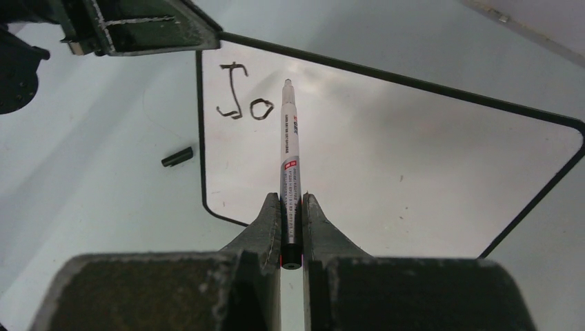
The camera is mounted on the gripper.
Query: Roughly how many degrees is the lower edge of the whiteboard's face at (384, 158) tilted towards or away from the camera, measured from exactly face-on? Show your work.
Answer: Normal (right, down, forward): [-0.24, 0.57, -0.79]
Result: 33° away.
